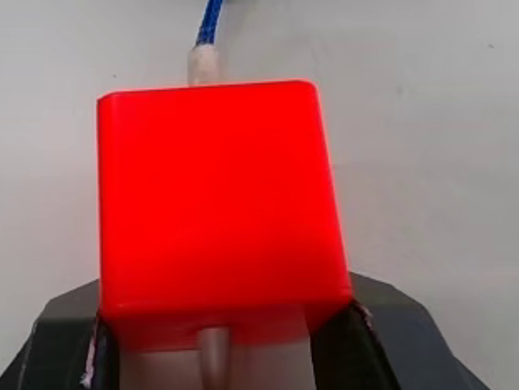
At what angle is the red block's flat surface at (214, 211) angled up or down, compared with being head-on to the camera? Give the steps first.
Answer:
Normal (right, down, forward): x=0.09, y=-0.36, z=-0.93
Result: 20 degrees up
